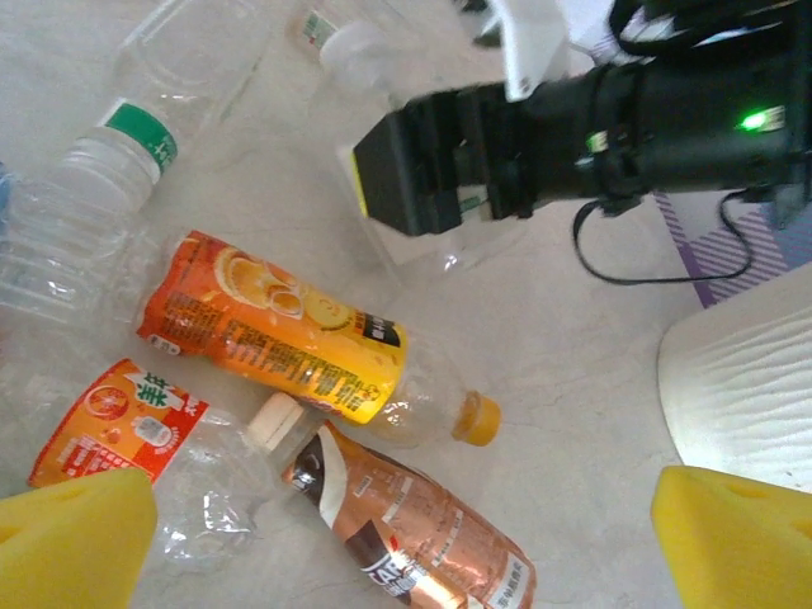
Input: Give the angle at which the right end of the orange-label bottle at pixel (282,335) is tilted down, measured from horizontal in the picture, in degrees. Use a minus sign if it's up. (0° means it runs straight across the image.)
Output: 24
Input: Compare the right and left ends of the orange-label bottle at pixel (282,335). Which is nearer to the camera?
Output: left
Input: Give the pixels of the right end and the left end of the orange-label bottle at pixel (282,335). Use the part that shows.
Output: (395,386) and (159,280)
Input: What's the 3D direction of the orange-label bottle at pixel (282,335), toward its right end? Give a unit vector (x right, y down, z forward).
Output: [0.83, 0.43, 0.36]
